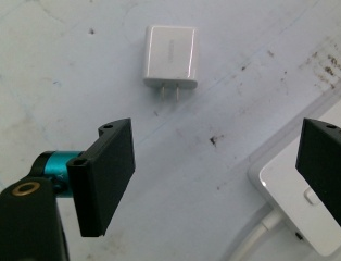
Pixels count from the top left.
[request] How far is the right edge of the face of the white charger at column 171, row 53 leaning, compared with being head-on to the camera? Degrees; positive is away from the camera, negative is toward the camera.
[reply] -3
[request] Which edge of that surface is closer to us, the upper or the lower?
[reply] Lower
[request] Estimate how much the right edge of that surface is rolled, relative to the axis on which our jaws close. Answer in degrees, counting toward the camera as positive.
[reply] -3
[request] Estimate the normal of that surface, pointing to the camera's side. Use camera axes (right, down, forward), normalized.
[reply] x=-0.05, y=-0.17, z=-0.98
